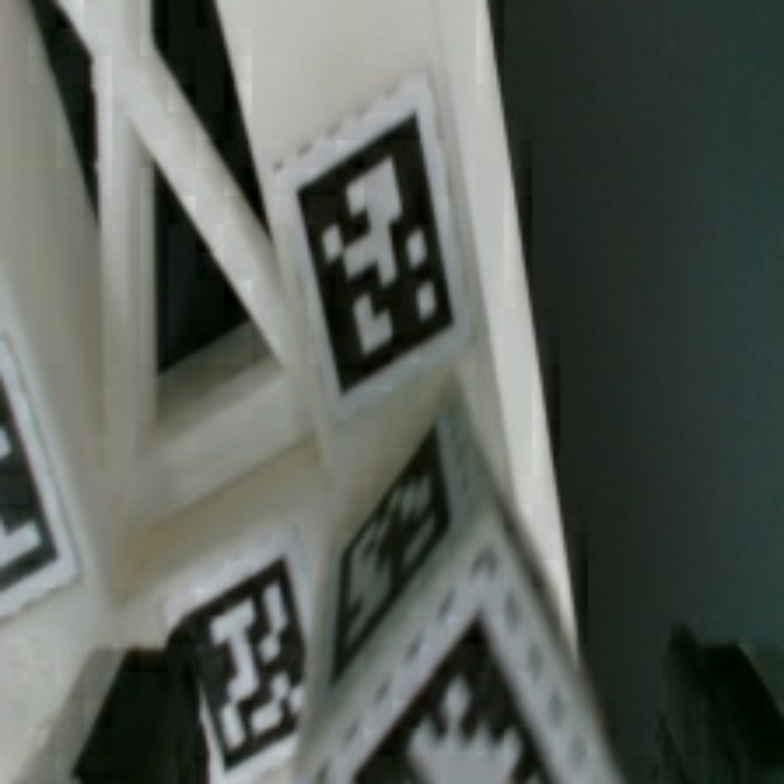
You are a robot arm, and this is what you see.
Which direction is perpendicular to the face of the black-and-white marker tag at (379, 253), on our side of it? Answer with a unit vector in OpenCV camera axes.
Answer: [0.05, 0.35, -0.94]
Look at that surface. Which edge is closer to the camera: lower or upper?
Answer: the upper edge
